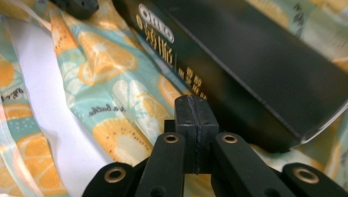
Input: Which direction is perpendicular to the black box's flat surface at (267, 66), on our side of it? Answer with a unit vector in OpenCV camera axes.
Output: (0.02, -0.42, -0.91)
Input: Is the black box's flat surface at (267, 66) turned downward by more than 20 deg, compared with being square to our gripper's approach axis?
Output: No
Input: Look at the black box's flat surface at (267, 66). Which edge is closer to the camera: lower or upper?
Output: Lower
